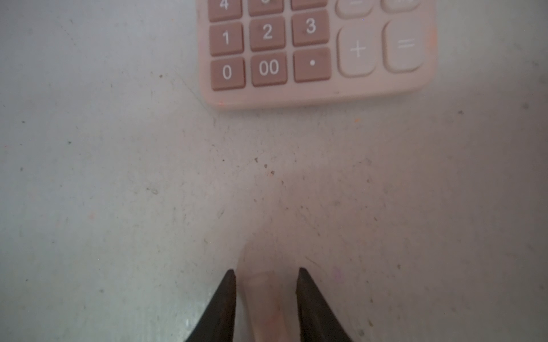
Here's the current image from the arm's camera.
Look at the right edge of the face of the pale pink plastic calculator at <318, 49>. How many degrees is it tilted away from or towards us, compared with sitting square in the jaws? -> towards by 6 deg
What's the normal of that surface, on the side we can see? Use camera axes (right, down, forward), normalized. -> x=-0.04, y=0.01, z=-1.00
